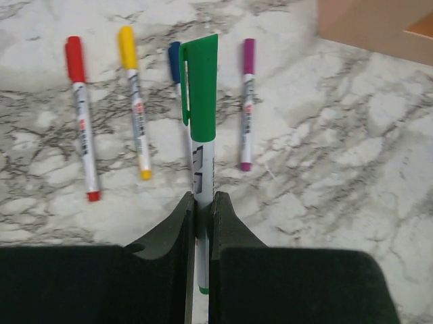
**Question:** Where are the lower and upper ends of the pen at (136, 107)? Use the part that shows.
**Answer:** (147, 179) and (125, 26)

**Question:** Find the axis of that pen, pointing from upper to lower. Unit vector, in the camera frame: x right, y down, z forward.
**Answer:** (0.17, 0.98, -0.12)

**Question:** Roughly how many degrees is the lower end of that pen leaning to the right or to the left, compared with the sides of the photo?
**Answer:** Right by 8 degrees

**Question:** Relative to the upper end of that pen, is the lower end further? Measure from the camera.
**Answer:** No

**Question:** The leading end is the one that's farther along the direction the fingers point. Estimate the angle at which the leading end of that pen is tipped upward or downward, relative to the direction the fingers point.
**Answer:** Up by 34 degrees

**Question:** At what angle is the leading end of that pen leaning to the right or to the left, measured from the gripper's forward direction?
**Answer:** Left by 11 degrees

